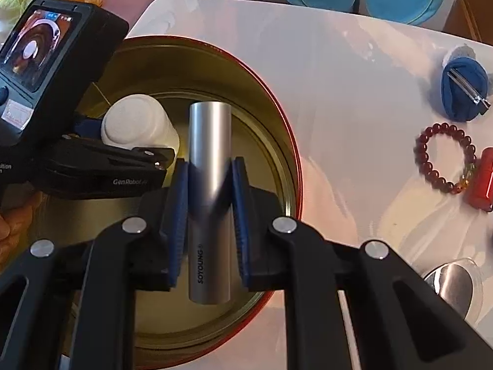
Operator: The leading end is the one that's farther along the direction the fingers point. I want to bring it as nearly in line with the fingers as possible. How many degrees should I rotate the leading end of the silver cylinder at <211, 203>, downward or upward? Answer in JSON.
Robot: {"turn": "down", "degrees": 59}
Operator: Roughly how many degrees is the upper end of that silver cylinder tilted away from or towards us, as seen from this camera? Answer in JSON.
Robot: {"direction": "towards", "degrees": 5}
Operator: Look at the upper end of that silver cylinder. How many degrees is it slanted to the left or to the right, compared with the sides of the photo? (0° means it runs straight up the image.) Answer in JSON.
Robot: {"direction": "left", "degrees": 1}
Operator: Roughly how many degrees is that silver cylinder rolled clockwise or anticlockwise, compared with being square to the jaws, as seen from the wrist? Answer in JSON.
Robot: {"direction": "anticlockwise", "degrees": 1}
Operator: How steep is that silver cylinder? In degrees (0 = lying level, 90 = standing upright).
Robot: 19°.
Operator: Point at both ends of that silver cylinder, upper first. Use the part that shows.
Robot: <210, 101> and <212, 304>
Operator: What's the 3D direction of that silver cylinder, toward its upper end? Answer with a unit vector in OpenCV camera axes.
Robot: (-0.02, -1.00, -0.02)
